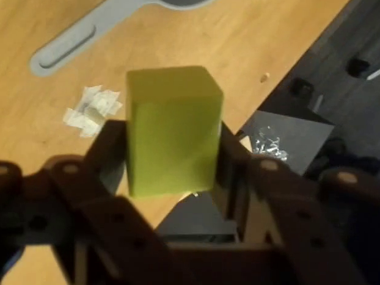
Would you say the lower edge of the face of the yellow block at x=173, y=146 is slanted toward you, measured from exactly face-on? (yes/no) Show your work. Normal (right, down, forward): x=0.30, y=0.48, z=-0.82
Result: no
